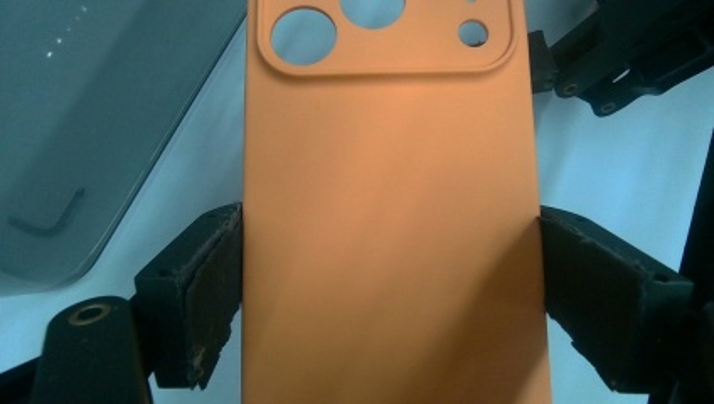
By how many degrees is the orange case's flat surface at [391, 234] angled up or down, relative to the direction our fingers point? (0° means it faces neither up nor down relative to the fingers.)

20 degrees up

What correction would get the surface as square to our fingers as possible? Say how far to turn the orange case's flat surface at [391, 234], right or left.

turn it 1 degree right

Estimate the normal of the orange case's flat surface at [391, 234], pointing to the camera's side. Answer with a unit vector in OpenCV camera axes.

x=-0.02, y=-0.04, z=-1.00

